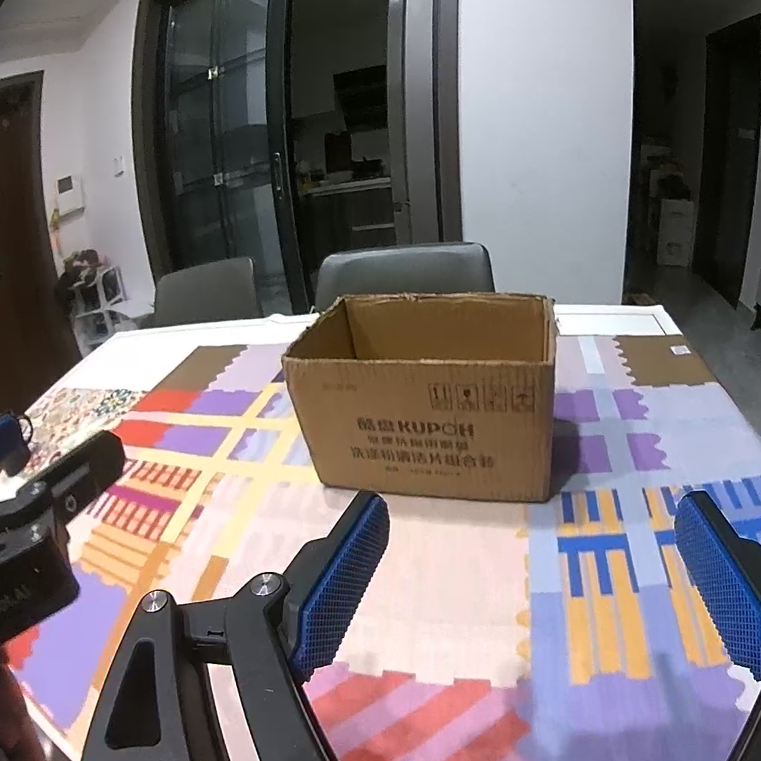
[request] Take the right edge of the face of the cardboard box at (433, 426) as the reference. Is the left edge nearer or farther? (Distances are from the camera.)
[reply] Farther.
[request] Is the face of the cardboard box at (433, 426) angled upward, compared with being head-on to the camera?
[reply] No.
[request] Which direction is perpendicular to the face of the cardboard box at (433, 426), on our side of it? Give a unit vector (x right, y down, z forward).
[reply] [-0.33, 0.54, -0.78]
